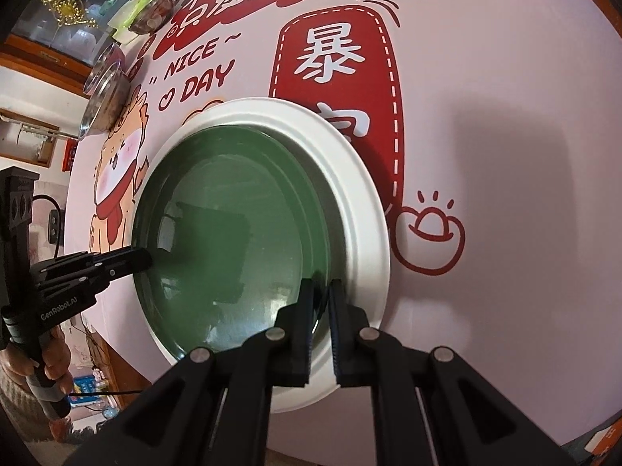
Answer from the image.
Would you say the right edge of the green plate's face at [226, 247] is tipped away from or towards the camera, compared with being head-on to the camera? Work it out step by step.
Normal (right, down, forward): x=-0.35, y=-0.04, z=-0.94
Result: towards
